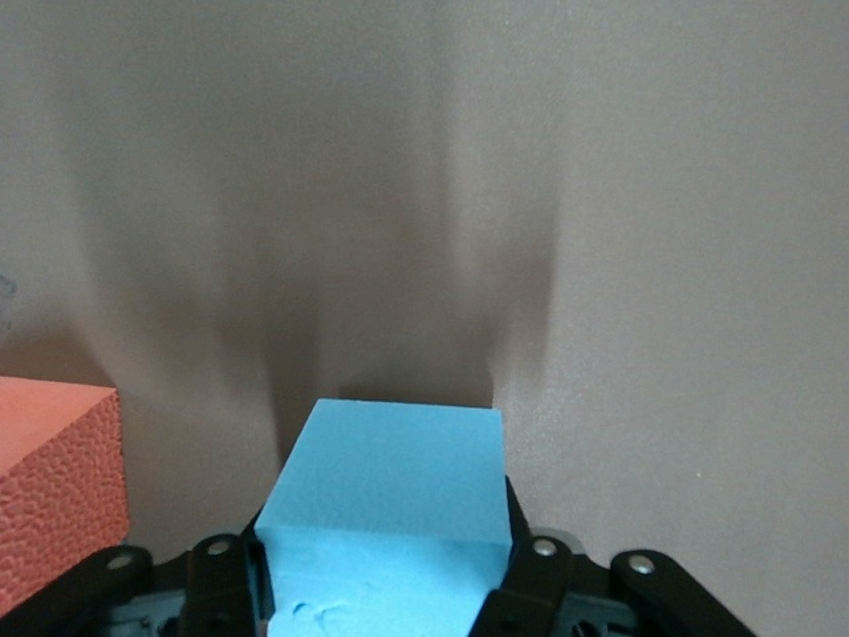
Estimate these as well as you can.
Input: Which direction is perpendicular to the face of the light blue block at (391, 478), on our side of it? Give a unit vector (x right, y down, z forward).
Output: [0.03, -0.94, -0.35]
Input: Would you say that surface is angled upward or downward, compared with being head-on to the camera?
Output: Up.
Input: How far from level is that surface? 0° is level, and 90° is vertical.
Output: 86°.
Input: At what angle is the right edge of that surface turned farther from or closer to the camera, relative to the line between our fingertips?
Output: 3° farther.
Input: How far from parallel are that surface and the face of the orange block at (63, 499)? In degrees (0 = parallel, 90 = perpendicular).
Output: 87°.
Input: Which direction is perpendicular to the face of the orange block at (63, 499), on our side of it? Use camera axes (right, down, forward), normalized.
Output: [1.00, 0.09, 0.02]
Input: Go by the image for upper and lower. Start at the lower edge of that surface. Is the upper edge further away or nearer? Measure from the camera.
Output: Nearer.
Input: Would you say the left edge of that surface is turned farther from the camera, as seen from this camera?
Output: No.
